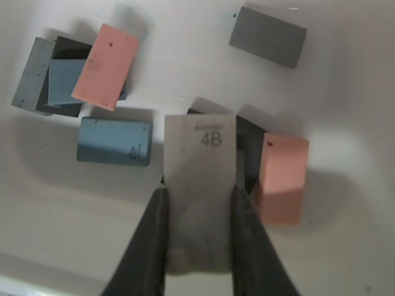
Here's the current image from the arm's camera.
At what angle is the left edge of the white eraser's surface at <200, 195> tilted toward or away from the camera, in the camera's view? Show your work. Normal (right, down, forward): [-0.06, 0.01, -1.00]
Result: 3 degrees away from the camera
